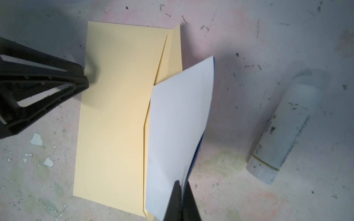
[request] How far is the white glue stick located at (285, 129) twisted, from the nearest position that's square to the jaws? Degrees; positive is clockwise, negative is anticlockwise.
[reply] 27
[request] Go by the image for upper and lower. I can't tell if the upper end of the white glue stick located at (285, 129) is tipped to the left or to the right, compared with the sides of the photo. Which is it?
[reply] right
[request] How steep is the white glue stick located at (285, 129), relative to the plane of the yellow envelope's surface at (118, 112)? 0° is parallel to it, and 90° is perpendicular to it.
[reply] 0 degrees
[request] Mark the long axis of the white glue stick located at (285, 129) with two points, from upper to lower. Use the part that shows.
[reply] (319, 69) and (257, 178)
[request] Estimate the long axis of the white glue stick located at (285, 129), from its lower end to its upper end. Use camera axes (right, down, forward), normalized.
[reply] [0.43, -0.90, -0.10]
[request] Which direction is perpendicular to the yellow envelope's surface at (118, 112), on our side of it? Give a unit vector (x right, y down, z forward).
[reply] [-0.17, 0.02, -0.99]
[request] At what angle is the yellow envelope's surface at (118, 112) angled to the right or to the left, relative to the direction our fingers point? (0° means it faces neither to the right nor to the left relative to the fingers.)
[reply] 10 degrees left
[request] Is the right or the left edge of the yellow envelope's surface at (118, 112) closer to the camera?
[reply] right
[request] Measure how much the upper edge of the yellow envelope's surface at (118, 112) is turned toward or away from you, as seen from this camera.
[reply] 3 degrees toward
